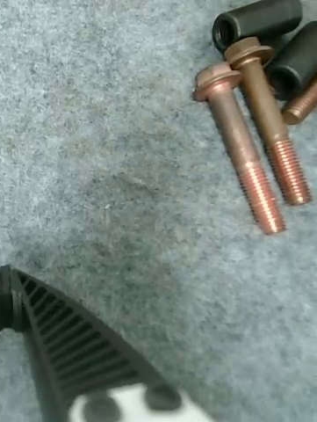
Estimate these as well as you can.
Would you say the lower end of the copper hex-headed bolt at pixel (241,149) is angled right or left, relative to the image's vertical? Right
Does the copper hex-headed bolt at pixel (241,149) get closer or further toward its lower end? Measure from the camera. Closer
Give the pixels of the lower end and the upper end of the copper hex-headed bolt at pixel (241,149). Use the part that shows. (275,233) and (207,67)
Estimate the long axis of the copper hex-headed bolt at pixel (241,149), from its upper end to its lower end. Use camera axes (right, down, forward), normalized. x=0.31, y=0.94, z=-0.14
